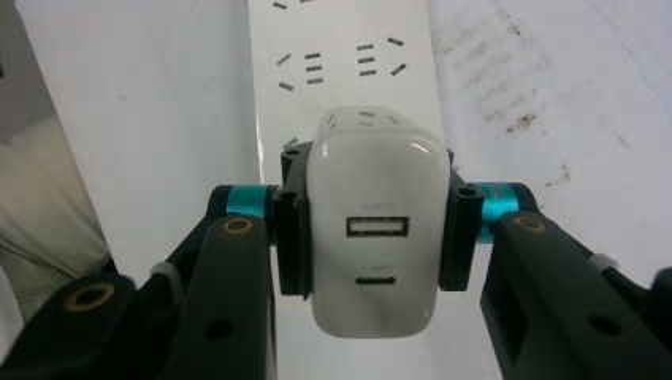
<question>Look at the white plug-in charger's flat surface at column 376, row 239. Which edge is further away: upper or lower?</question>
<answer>Lower</answer>
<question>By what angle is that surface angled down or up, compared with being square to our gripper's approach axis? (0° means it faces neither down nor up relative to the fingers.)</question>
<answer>Down by 1°</answer>
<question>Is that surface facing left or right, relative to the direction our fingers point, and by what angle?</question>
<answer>Left by 2°</answer>
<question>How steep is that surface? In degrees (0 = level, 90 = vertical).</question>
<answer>25°</answer>
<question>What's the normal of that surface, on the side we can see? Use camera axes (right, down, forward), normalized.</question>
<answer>x=-0.02, y=0.33, z=-0.94</answer>
